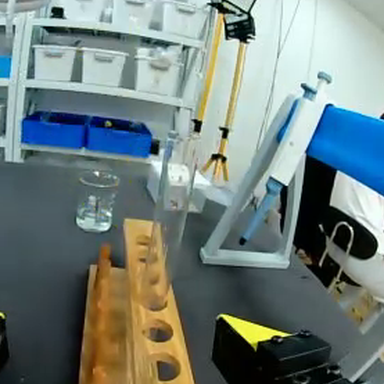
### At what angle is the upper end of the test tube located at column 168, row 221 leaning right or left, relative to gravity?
left by 2 deg

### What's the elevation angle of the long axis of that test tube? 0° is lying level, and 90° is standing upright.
88 deg

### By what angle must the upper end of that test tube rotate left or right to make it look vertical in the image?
turn it left by 11 deg

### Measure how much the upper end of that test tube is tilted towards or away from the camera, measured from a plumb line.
towards the camera by 1 deg

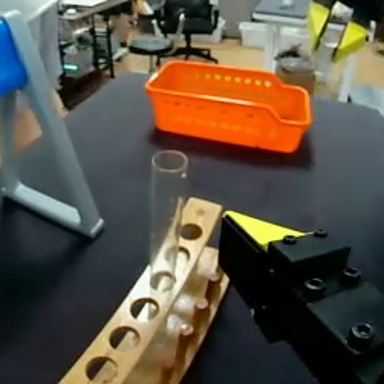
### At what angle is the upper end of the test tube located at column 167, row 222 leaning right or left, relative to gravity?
0 deg

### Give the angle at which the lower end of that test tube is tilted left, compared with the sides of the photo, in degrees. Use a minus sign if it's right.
4

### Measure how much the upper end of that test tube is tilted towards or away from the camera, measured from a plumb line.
0 deg

